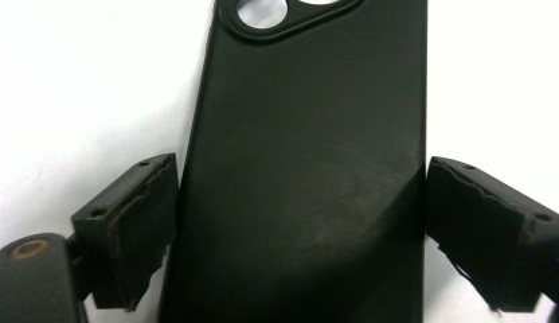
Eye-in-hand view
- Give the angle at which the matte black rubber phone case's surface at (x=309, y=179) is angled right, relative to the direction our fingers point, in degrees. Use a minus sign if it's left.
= 0
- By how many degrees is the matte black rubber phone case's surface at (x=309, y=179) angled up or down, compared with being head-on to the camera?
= Up by 7°
